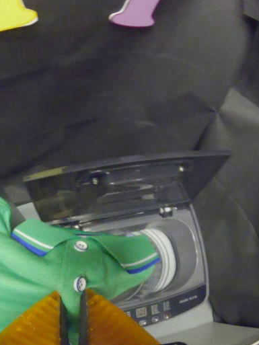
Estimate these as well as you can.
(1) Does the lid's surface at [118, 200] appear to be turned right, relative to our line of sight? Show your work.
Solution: Normal (right, down, forward): x=0.31, y=0.78, z=-0.55
Result: yes
